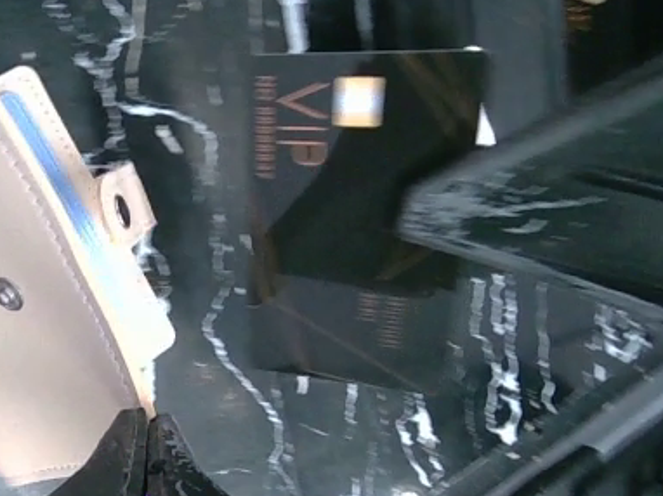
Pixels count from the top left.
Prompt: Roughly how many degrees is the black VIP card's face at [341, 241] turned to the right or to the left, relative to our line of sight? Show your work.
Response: Normal (right, down, forward): (-0.28, 0.30, -0.91)
Result: 17 degrees to the left.

